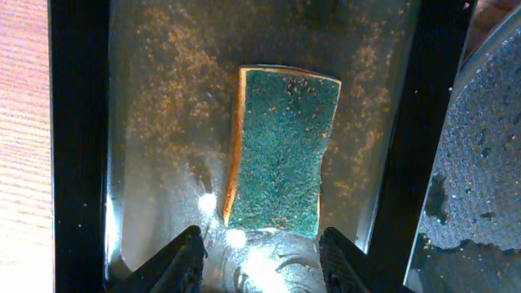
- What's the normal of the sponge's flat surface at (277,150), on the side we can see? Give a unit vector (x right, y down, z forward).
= (0.03, 0.18, -0.98)
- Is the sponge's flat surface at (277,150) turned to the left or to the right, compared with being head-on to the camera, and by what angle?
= 6° right.
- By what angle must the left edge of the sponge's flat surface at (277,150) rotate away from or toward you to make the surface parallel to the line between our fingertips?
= Turn it 2° away from me.
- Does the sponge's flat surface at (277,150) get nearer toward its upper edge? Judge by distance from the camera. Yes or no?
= Yes.
